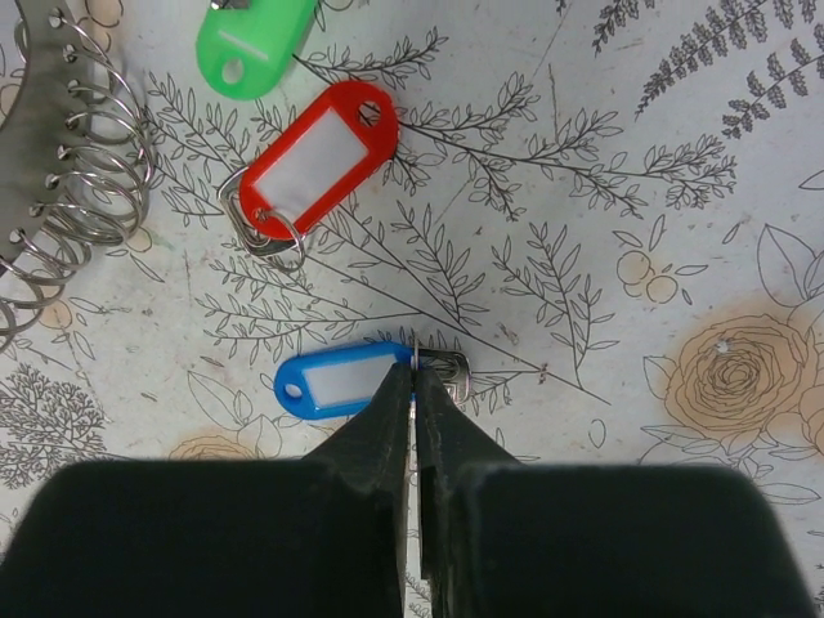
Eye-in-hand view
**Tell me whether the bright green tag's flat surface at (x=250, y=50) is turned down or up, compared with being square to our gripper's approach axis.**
up

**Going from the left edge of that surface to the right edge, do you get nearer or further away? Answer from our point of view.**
nearer

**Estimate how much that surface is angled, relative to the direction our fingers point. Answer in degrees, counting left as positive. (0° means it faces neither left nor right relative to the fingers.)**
8

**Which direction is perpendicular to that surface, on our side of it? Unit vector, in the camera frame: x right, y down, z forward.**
(-0.14, 0.32, -0.94)

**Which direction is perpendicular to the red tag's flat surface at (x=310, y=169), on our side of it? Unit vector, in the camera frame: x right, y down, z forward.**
(-0.10, 0.34, -0.94)

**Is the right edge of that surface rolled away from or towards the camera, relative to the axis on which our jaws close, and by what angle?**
5° towards

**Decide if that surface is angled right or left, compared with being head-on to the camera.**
left

